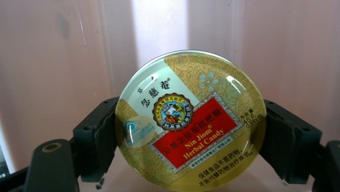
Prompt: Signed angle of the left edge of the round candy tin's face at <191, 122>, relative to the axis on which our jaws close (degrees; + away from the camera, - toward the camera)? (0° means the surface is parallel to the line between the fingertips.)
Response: 1

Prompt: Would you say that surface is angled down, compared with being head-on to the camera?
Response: yes

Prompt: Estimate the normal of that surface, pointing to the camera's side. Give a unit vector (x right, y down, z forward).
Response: (-0.01, 0.25, -0.97)

